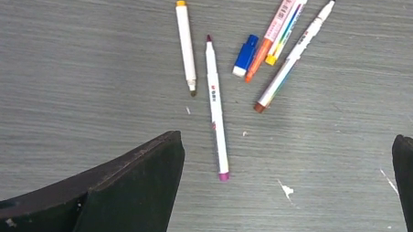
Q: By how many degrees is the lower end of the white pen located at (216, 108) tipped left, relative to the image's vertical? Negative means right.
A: -7
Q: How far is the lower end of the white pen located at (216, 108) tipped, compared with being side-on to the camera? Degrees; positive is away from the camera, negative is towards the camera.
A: 1
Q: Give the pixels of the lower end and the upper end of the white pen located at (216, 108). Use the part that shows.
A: (225, 181) and (207, 35)
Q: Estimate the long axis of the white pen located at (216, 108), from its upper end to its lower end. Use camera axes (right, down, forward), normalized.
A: (0.12, 0.99, 0.04)
